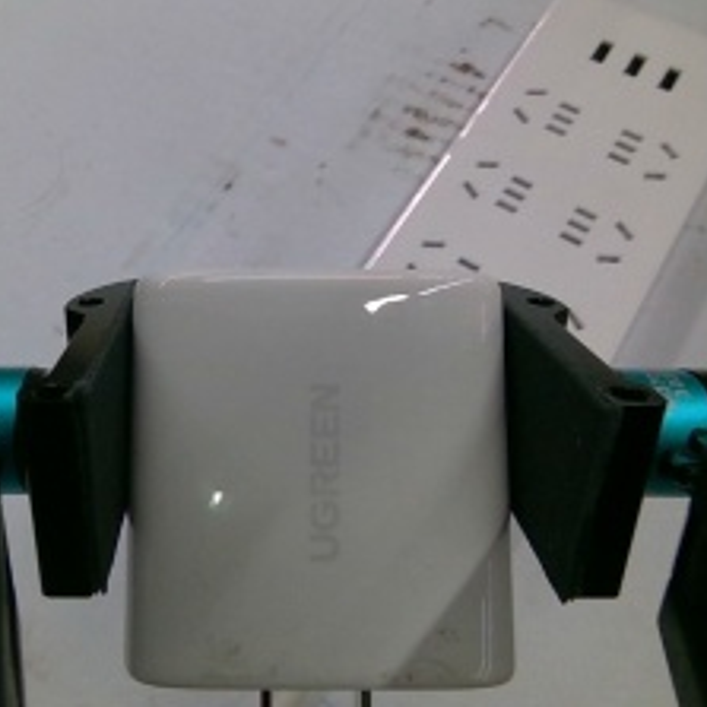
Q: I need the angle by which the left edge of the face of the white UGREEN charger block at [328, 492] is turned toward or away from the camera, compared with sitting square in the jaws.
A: away by 2 degrees
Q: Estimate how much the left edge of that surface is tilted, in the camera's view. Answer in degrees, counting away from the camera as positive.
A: -4
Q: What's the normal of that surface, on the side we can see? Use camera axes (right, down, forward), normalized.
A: x=0.11, y=-0.11, z=-0.99
